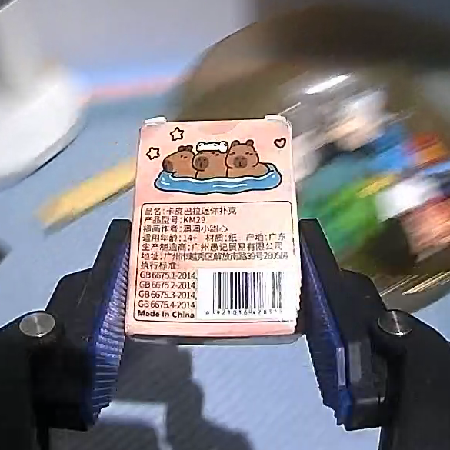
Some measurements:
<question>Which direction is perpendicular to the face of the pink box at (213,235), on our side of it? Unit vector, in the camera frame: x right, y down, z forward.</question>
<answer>[-0.06, -0.32, -0.95]</answer>
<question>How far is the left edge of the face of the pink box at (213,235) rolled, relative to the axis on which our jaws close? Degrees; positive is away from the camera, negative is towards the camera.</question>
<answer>5</answer>
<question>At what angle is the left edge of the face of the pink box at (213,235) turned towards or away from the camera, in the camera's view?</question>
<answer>away from the camera by 5°</answer>
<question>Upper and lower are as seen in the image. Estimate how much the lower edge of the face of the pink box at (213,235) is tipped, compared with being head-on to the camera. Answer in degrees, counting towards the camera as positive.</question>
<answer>17</answer>
